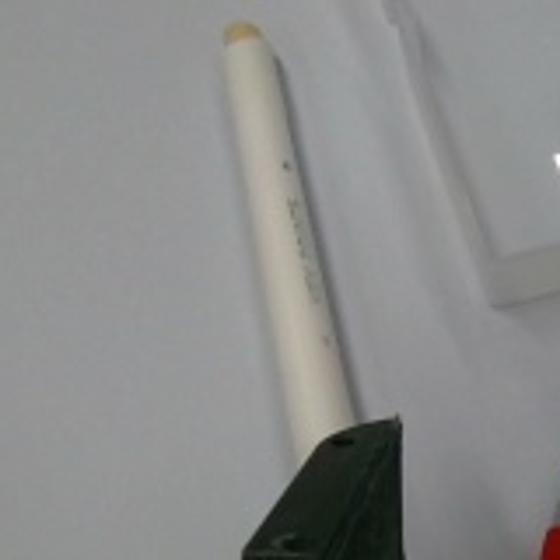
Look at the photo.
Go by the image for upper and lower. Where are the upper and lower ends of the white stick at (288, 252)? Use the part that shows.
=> (241, 22) and (329, 454)
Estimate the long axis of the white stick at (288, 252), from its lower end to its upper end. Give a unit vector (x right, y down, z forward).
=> [-0.14, -0.82, 0.55]
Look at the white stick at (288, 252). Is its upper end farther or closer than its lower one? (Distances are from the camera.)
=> Farther.
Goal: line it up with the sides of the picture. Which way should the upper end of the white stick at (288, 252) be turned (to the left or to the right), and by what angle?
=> Turn it 11° right.
